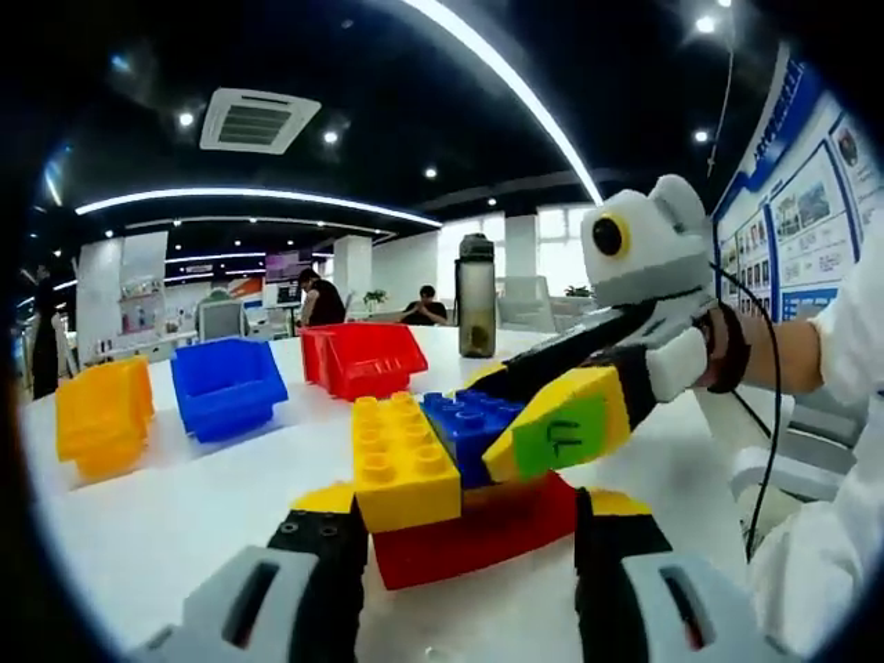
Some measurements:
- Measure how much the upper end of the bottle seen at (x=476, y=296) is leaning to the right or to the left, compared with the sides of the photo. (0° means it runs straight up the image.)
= 1° to the left
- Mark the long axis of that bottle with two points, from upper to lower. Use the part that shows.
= (x=474, y=234) and (x=477, y=358)
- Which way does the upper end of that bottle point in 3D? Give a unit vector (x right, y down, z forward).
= [-0.03, -0.99, -0.11]
